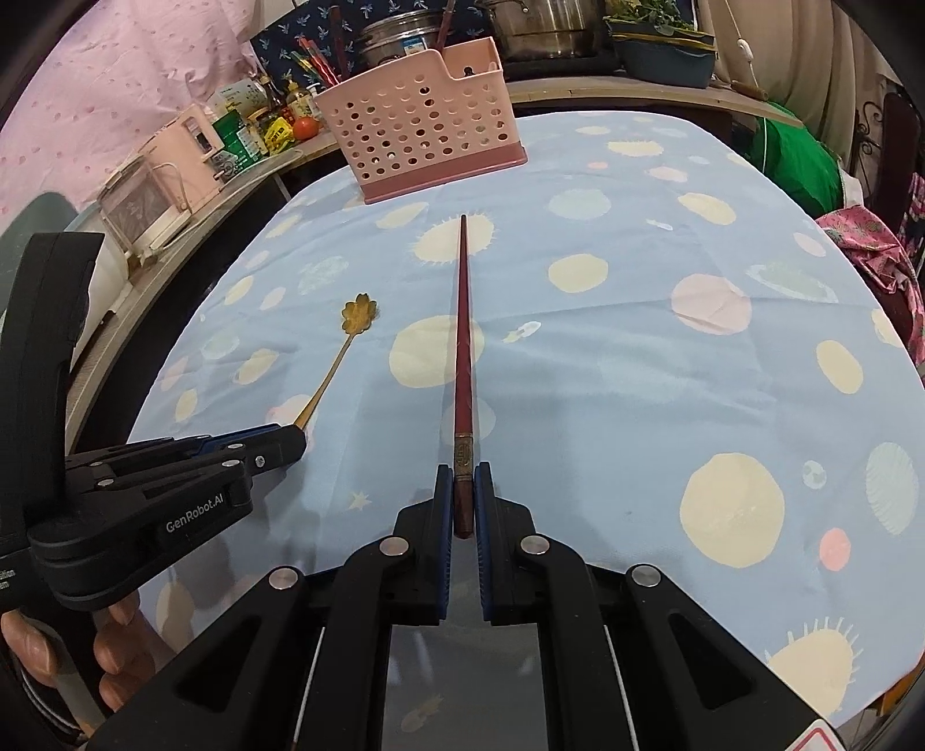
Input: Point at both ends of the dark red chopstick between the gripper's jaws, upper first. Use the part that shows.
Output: (x=463, y=215) and (x=464, y=538)
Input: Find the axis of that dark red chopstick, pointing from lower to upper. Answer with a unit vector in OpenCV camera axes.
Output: x=0.00, y=-0.75, z=0.67
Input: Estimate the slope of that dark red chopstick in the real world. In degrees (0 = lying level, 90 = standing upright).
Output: 4 deg
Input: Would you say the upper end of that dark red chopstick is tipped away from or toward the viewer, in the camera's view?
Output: away
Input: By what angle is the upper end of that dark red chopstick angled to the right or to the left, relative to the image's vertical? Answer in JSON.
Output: {"direction": "none", "degrees": 0}
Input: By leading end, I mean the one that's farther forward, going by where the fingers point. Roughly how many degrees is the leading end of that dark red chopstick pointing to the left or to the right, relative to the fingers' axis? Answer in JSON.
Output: {"direction": "none", "degrees": 0}
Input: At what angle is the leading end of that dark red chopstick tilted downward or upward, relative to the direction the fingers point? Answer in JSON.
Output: {"direction": "up", "degrees": 35}
